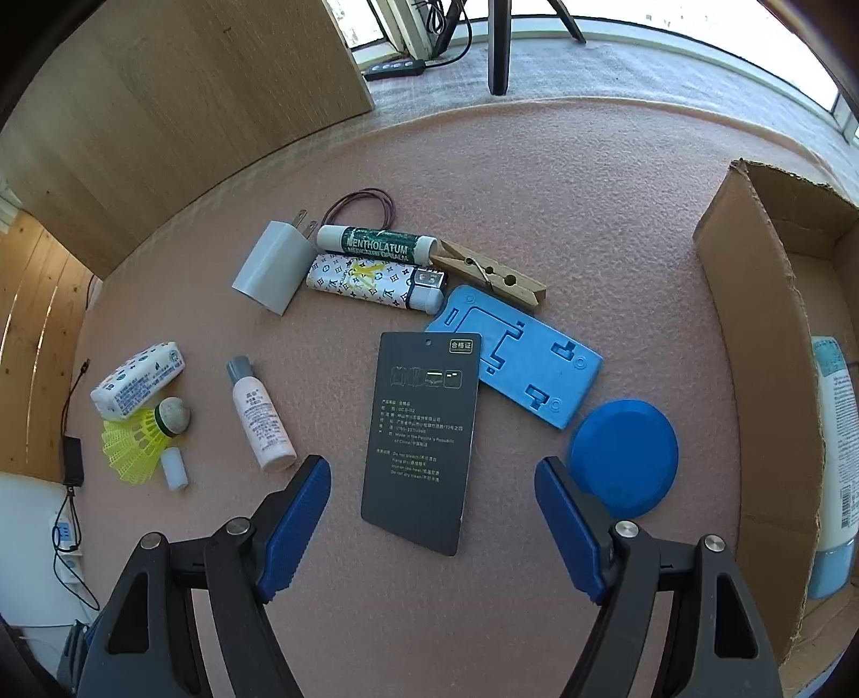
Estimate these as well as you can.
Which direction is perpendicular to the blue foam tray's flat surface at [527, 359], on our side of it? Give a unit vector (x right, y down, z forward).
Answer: x=-0.32, y=-0.31, z=-0.90
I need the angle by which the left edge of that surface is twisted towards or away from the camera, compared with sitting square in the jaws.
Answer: 19° away
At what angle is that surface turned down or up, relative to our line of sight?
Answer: 16° up
